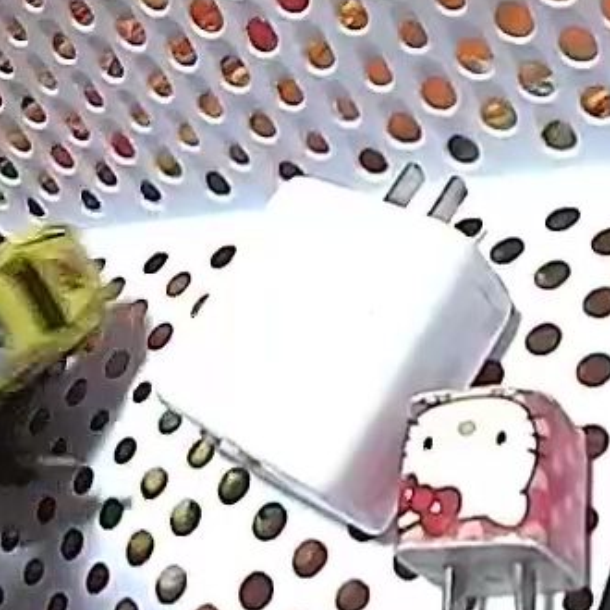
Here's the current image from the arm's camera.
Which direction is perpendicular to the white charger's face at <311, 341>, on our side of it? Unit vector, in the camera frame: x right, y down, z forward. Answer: (-0.50, -0.49, -0.71)
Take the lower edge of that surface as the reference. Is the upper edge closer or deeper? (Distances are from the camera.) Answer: deeper
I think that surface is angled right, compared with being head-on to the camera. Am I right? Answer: no
